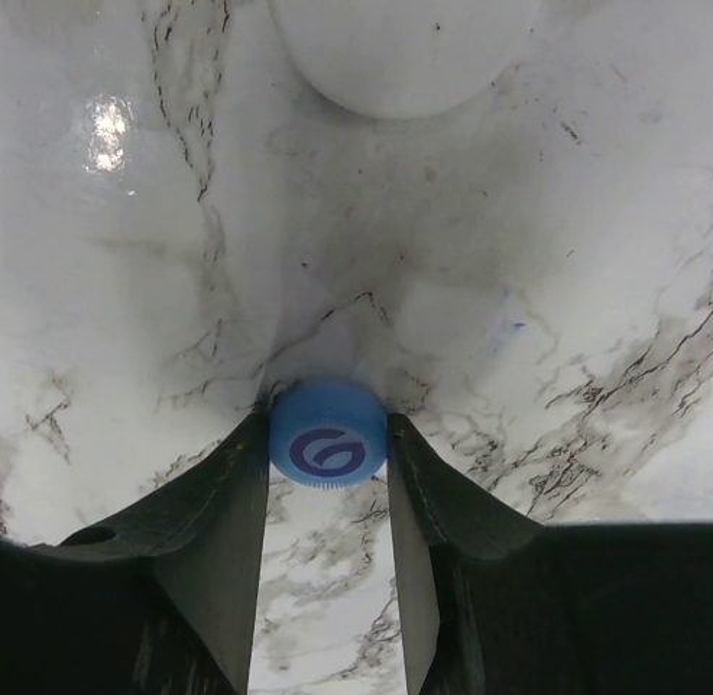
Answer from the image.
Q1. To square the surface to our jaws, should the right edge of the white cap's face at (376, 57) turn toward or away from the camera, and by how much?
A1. turn it 8° away from the camera

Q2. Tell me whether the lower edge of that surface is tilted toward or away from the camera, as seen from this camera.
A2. away

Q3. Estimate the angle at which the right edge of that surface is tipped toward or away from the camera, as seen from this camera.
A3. 6° toward

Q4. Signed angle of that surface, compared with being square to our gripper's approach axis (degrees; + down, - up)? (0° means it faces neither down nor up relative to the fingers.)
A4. -11

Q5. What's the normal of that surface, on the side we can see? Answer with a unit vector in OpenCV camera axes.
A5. [-0.13, 0.62, -0.77]

